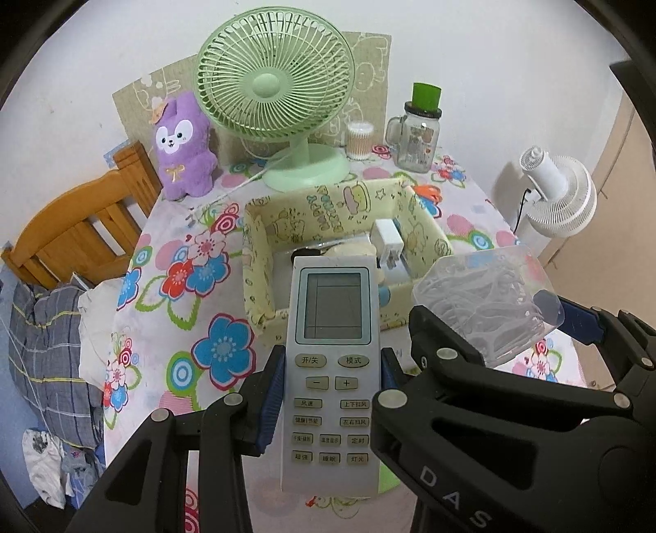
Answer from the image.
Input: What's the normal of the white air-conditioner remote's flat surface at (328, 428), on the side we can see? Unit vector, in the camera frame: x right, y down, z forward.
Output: x=-0.07, y=-0.35, z=-0.94
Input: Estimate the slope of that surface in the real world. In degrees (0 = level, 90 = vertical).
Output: 17 degrees
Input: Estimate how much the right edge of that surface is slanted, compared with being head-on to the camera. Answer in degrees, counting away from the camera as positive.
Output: -4
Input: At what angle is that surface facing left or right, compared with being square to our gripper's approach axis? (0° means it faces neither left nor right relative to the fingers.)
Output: left by 5 degrees
